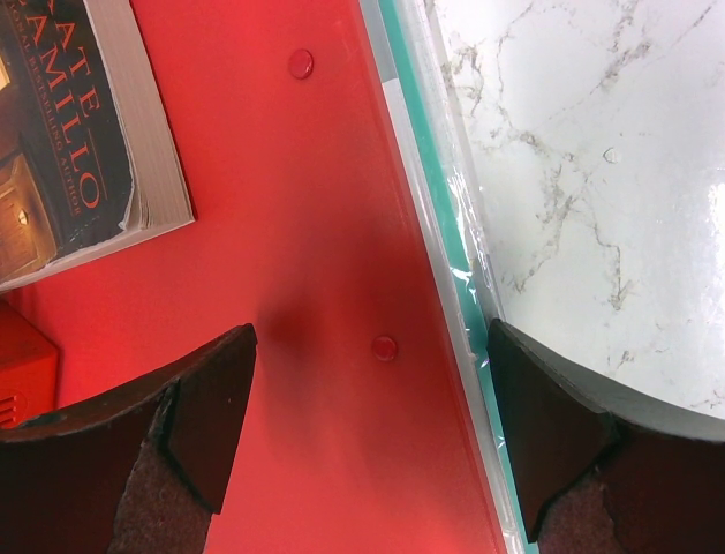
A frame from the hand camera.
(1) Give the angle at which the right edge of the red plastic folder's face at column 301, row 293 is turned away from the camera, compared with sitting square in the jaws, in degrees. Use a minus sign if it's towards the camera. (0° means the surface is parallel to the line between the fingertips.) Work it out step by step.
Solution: Normal (right, down, forward): x=-0.35, y=0.17, z=-0.92
Line between the fingertips: x=1.00, y=-0.01, z=-0.03
Result: -19
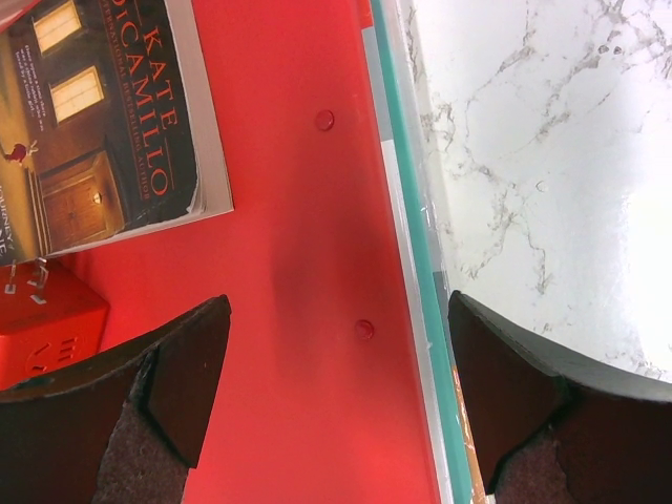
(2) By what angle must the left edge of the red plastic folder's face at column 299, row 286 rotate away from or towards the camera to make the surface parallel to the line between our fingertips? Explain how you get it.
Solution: Normal (right, down, forward): x=-0.46, y=0.14, z=-0.88
Line between the fingertips: x=1.00, y=-0.01, z=-0.02
Result: Turn it 27° towards the camera.
